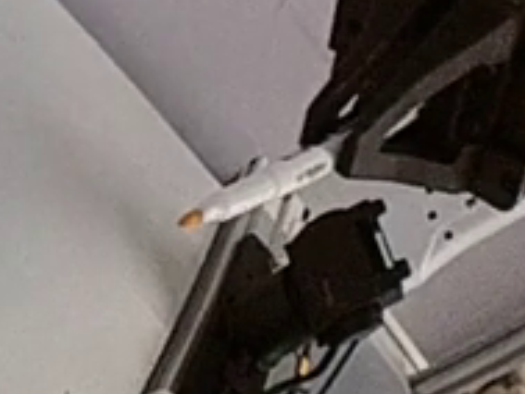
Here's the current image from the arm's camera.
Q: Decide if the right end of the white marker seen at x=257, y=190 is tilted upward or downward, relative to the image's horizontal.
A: up
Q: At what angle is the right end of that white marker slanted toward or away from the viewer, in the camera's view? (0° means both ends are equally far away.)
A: away by 42°
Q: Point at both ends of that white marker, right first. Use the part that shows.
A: x=332, y=154 and x=181, y=223
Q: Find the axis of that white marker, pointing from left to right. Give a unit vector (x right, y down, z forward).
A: [0.69, -0.29, 0.66]
